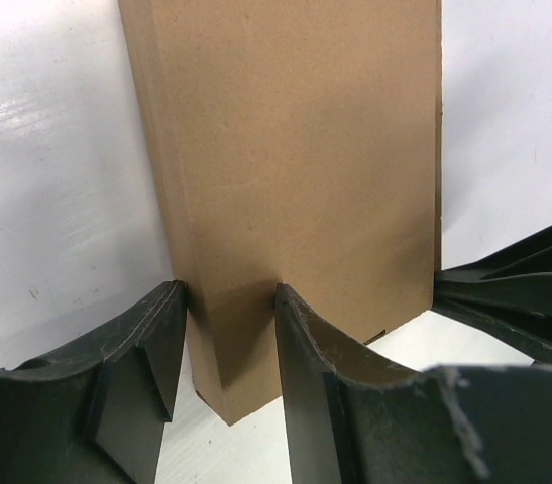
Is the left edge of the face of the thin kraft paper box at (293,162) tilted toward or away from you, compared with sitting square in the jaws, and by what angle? 31° toward me
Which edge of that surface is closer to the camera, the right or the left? the left edge
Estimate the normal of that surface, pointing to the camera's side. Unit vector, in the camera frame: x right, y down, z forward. [0.59, 0.18, -0.79]
